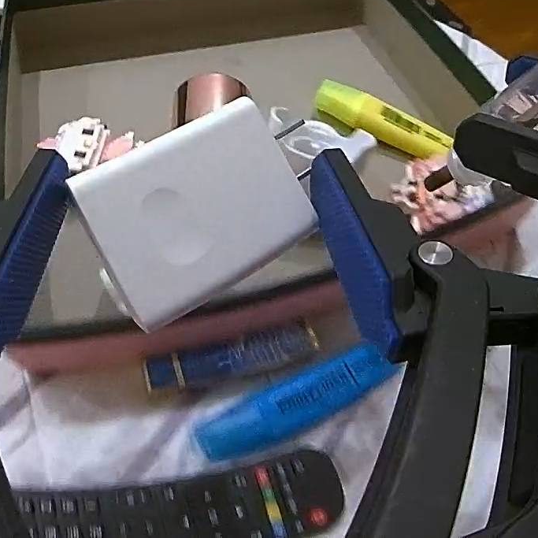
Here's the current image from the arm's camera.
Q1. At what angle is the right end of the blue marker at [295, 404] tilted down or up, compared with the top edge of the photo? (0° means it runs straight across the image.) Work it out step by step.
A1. Ends: right [386, 351]; left [200, 447]
Result: up by 27 deg

